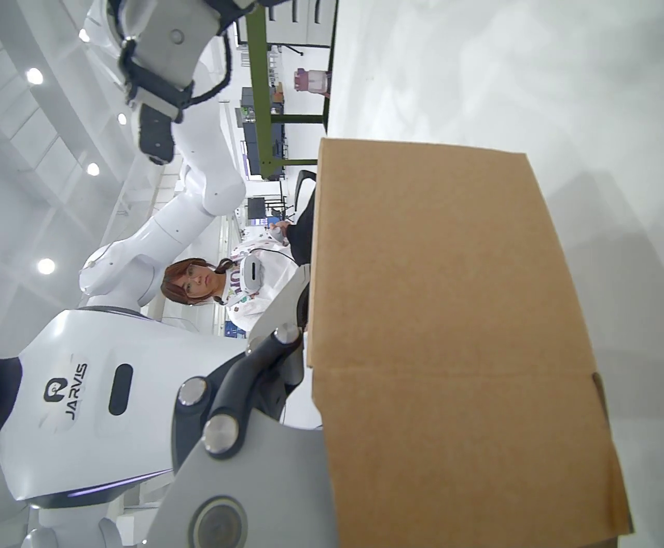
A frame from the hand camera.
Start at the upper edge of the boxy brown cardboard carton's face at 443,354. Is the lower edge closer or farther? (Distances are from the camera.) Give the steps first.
Normal (right, down, forward): [0.07, -0.39, -0.92]
Result: Closer
